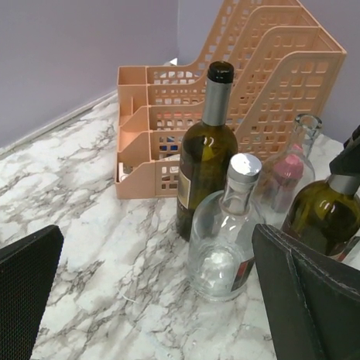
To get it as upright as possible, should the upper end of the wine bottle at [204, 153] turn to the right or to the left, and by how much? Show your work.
Ends: upper [229, 62]; lower [179, 238]
Axis, lower to upper (right, down, forward): [0.18, -0.76, -0.63]
Up: [0.05, -0.69, -0.72]
Result: turn it 7° to the left
